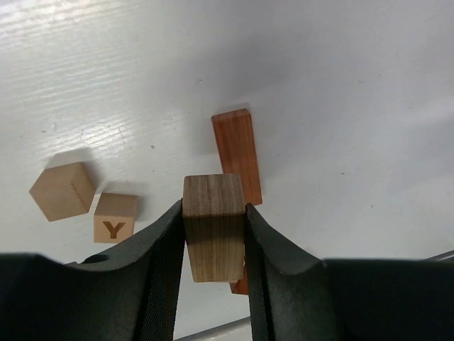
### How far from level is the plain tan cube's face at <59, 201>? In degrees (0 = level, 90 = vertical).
2°

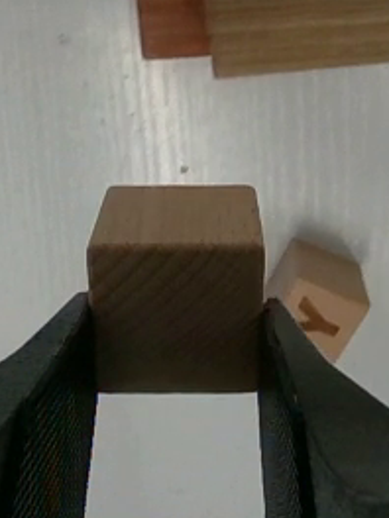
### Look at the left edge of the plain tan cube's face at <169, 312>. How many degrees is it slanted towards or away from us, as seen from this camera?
2° away from us

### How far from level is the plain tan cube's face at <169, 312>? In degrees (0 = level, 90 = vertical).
5°

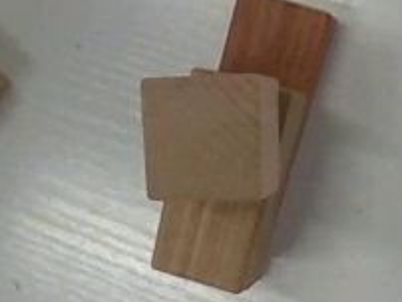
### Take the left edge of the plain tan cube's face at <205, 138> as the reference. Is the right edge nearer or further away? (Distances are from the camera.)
nearer

